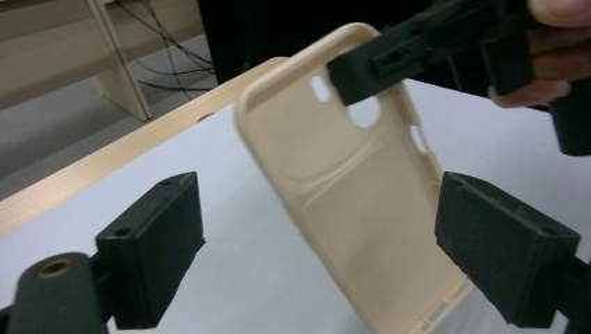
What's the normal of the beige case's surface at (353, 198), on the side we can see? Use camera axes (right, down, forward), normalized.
x=0.37, y=0.11, z=-0.92
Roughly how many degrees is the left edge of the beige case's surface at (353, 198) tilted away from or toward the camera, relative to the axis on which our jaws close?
22 degrees toward the camera
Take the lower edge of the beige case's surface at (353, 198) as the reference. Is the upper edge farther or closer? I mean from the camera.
closer
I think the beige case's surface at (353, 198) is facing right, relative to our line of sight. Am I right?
yes
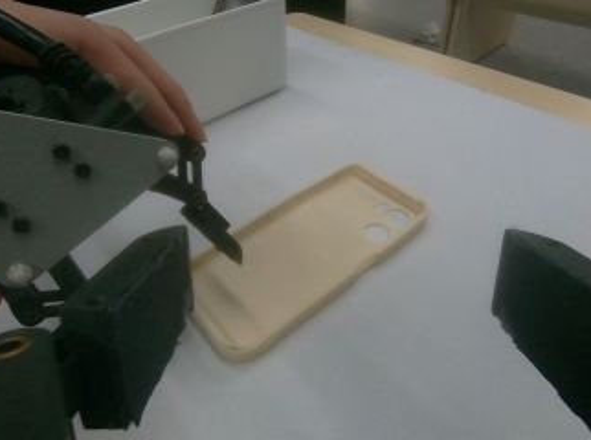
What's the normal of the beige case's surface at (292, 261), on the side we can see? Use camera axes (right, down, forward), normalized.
x=-0.07, y=-0.70, z=-0.71
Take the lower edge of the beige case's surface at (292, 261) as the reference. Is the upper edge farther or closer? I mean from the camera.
farther
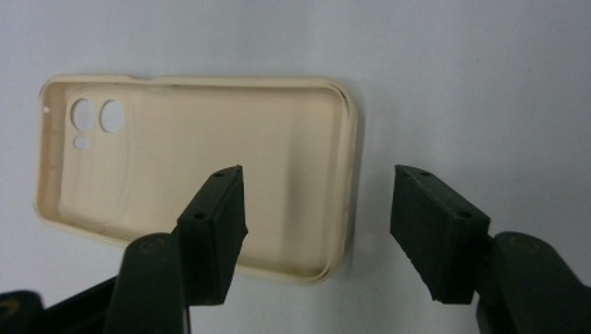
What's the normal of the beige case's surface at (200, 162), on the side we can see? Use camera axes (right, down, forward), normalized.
x=-0.31, y=0.01, z=-0.95
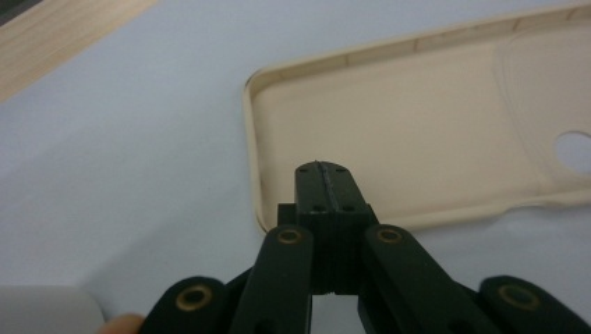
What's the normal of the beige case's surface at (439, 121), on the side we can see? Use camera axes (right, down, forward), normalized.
x=-0.14, y=-0.31, z=-0.94
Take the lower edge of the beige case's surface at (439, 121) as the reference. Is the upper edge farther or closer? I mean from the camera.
farther
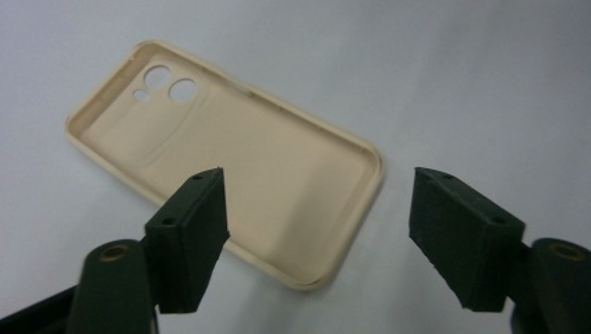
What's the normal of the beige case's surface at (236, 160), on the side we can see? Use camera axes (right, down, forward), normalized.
x=-0.04, y=-0.37, z=-0.93
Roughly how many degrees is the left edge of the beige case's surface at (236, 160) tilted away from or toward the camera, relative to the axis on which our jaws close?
2 degrees away from the camera
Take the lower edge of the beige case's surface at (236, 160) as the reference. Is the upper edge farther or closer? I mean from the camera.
farther
